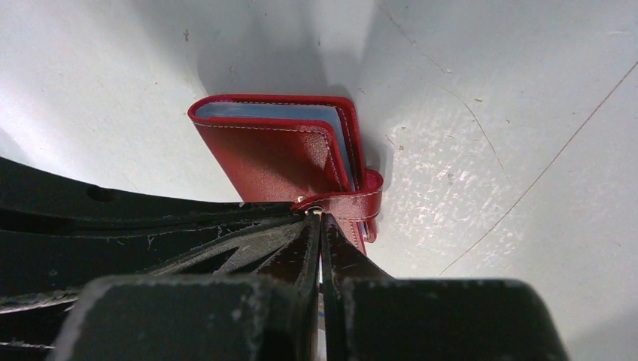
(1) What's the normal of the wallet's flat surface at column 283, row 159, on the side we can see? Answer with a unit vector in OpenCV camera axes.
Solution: x=-0.30, y=0.73, z=-0.62
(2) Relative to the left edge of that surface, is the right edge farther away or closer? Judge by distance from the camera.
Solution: Closer
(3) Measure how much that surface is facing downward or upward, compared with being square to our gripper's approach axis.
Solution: Up by 1°
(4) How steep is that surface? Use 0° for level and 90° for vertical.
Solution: 3°
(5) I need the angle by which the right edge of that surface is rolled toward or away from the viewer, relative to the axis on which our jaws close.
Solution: Toward by 17°
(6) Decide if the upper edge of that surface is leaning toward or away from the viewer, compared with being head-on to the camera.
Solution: Toward
